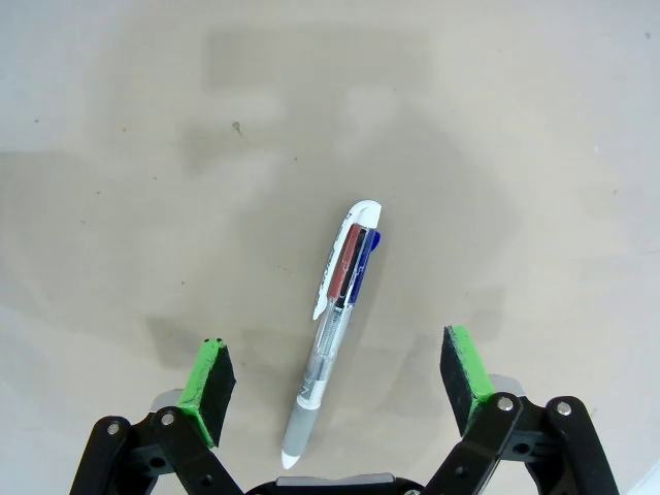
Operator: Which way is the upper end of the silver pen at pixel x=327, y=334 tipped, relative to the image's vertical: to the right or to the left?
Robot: Right
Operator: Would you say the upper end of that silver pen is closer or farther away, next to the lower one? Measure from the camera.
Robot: Closer
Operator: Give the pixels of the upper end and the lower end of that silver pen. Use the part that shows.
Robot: x=366, y=199 and x=287, y=469
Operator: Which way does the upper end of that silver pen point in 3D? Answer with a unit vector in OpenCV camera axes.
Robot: (0.24, -0.93, -0.28)
